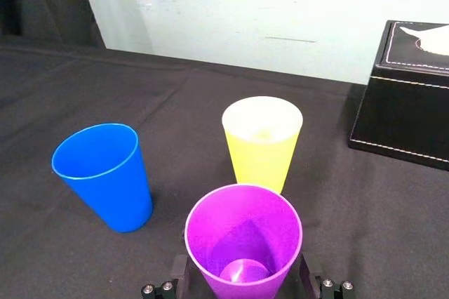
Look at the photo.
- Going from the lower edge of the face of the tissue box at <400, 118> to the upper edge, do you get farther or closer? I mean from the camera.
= Closer.
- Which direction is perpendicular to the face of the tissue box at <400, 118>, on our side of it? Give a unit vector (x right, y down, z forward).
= x=-0.45, y=0.62, z=-0.64
